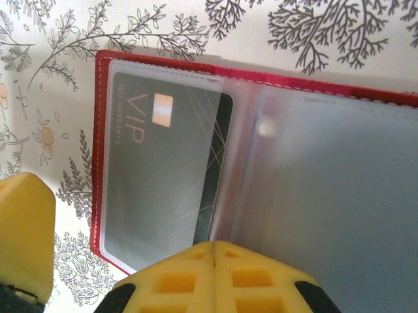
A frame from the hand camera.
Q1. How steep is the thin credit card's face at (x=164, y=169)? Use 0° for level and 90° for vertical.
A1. 0°

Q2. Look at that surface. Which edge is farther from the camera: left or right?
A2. the left edge

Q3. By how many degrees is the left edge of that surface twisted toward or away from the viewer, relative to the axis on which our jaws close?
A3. away from the viewer by 30°

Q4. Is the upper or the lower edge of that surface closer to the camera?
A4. the upper edge

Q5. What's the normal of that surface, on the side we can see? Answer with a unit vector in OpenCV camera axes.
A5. (-0.51, 0.17, -0.84)

